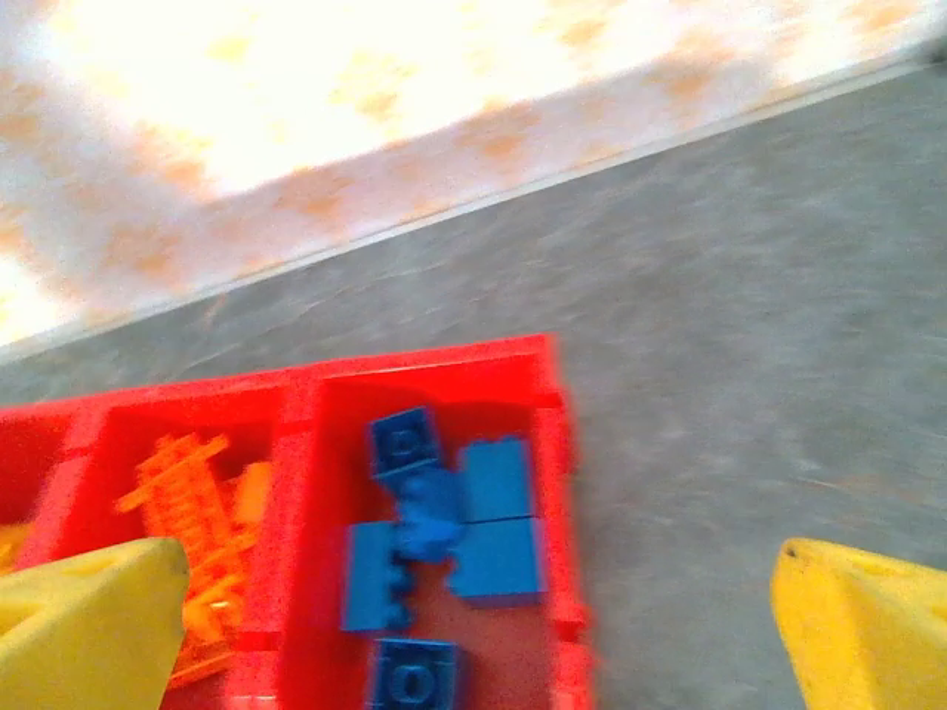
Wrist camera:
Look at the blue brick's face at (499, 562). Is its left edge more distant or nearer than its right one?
More distant.

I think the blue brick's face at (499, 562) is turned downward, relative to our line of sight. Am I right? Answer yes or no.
No.

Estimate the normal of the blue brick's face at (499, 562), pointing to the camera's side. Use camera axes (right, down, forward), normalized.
[-0.22, -0.53, -0.82]

